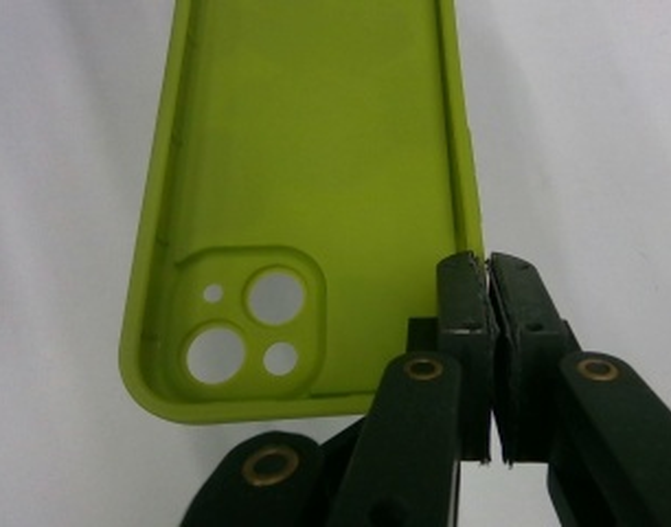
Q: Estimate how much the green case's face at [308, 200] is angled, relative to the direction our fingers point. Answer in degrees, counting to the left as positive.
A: -8
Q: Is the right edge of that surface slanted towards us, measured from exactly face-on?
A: Yes.
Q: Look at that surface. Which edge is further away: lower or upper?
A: Upper.
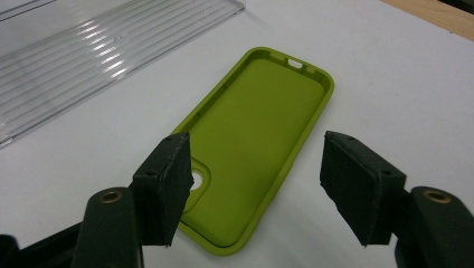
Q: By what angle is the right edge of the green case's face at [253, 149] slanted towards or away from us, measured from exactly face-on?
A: Away by 5 deg.
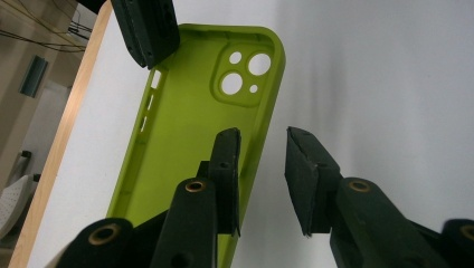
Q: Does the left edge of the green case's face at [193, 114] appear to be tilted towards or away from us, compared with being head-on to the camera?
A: Away.
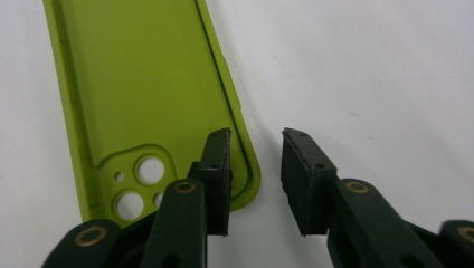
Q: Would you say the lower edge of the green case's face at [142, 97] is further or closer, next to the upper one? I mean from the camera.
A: Closer.
